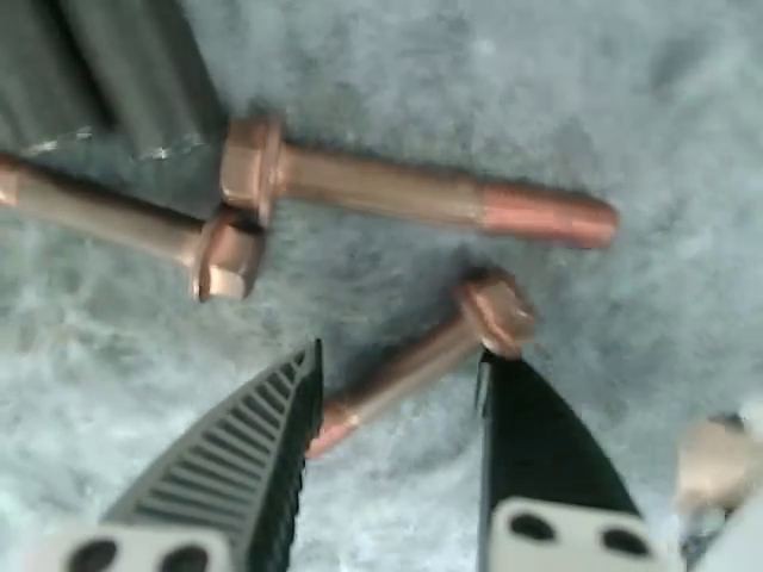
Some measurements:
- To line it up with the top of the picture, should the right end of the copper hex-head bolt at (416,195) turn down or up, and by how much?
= Turn it 9 deg up
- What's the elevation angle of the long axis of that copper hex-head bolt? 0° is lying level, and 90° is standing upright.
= 5 deg
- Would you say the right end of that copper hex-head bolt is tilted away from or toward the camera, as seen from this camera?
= Away
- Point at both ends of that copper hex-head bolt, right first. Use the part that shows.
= (616,228) and (222,162)
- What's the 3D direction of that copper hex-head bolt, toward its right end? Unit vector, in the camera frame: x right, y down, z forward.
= [0.98, 0.14, 0.13]
